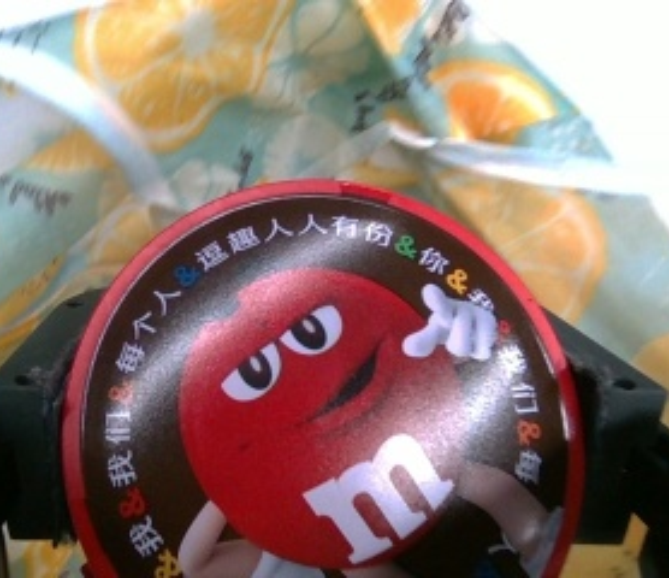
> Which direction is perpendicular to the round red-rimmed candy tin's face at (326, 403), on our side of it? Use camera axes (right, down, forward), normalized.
[0.17, -0.12, -0.98]
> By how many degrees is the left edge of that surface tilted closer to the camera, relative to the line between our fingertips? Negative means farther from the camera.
0
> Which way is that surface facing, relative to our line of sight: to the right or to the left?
To the right.
